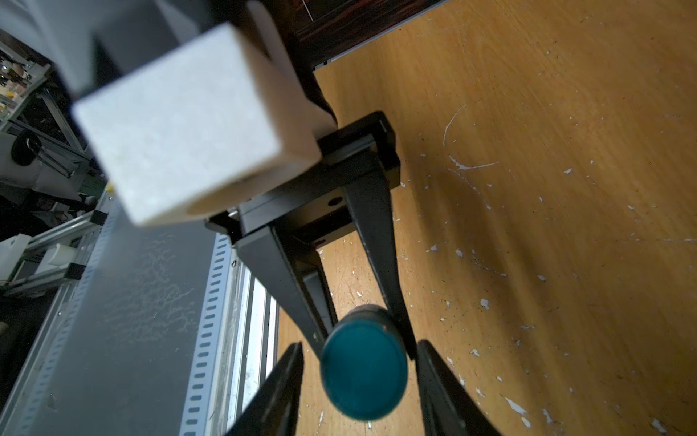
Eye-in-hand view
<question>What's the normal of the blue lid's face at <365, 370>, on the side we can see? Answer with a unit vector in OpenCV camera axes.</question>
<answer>x=-0.11, y=-0.16, z=-0.98</answer>
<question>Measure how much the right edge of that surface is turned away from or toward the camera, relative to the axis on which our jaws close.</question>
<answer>Toward the camera by 5°.</answer>
